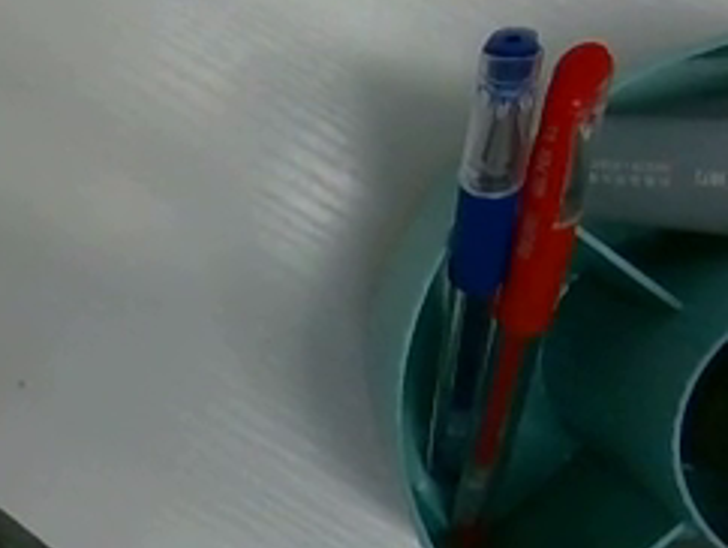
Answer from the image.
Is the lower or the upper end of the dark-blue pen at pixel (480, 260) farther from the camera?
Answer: lower
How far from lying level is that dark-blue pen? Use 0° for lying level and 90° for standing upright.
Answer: 41°
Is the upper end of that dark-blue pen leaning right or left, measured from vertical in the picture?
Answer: right
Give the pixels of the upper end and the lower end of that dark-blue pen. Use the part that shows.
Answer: (517, 28) and (443, 480)
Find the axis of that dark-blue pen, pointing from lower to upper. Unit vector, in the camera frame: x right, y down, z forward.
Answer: (0.03, -0.69, -0.73)
